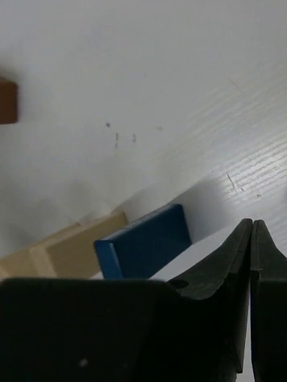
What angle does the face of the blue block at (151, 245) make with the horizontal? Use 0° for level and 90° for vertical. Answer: 89°
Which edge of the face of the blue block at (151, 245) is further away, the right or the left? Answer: Right
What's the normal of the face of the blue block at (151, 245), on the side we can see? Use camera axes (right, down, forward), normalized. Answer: (0.73, -0.09, -0.68)
